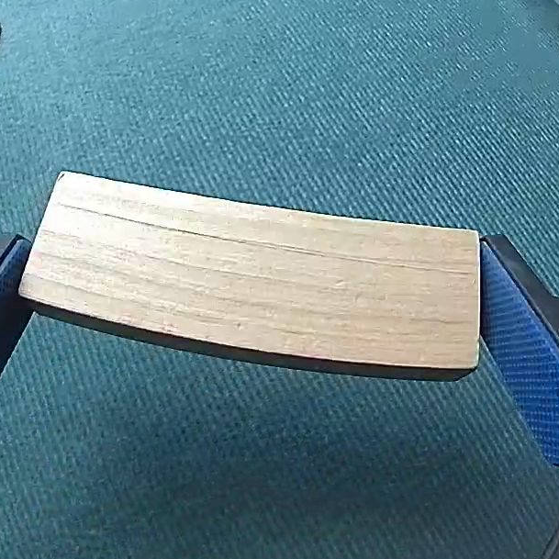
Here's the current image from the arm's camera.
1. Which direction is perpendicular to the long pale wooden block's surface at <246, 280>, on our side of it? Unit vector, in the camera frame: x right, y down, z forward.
[0.05, -0.35, -0.94]
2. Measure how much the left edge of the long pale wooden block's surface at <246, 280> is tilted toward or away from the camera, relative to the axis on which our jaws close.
away from the camera by 1 deg
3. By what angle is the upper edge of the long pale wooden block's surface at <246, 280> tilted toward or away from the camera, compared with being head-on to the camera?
away from the camera by 20 deg
